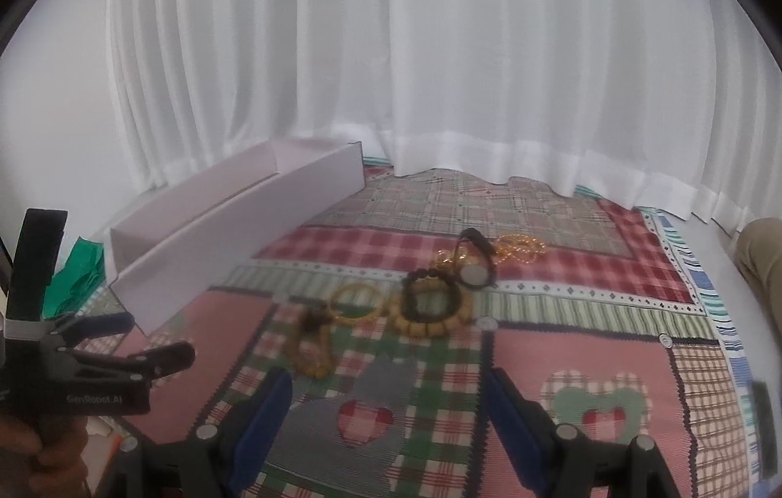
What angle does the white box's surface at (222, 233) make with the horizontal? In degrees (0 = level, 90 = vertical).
89 deg

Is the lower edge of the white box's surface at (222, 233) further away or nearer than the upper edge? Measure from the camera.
further away

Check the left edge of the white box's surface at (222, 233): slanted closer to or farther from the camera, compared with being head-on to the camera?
closer to the camera

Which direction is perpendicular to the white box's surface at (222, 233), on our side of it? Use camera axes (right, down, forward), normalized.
x=0.79, y=0.32, z=-0.52

